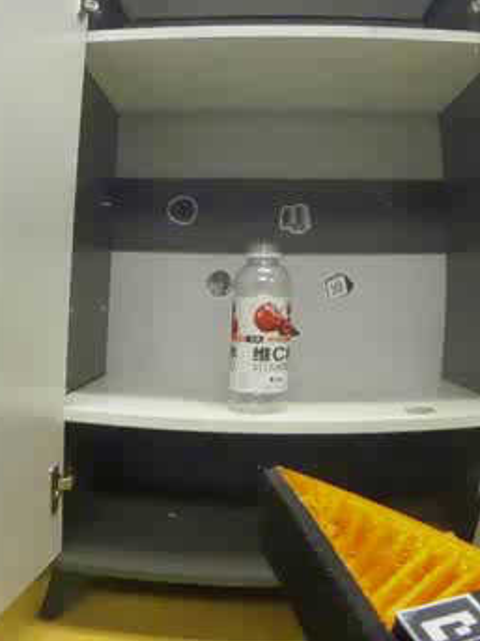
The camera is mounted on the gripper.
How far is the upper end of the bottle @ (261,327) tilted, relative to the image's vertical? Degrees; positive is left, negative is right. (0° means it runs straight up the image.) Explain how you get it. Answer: Ends: upper (263,241); lower (256,412)
Result: -2
